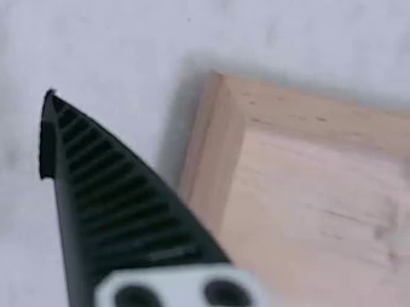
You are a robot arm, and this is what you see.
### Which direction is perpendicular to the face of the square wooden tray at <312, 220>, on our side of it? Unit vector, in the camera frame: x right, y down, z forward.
x=0.28, y=0.30, z=-0.91

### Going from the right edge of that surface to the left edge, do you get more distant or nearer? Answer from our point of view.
nearer

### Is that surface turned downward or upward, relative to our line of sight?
down

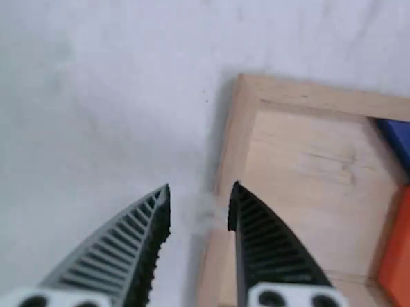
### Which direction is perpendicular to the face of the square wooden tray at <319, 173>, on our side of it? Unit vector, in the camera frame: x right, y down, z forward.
x=0.03, y=0.22, z=-0.97

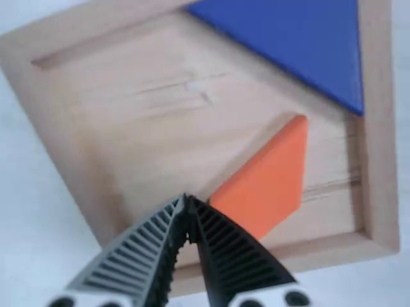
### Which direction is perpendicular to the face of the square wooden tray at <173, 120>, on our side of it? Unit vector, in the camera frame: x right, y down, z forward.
x=-0.04, y=0.39, z=-0.92

